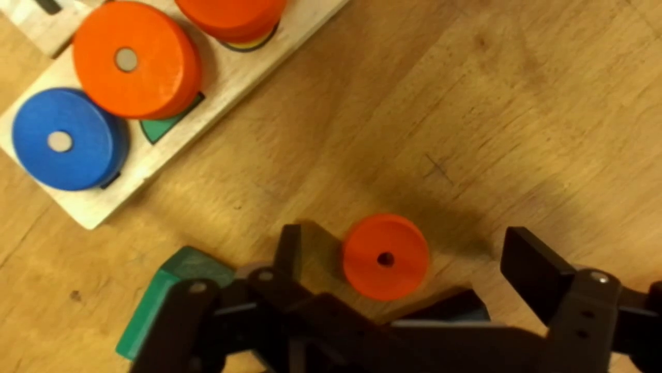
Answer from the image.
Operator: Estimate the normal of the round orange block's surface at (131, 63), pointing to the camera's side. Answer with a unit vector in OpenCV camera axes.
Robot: (-0.01, 0.16, -0.99)
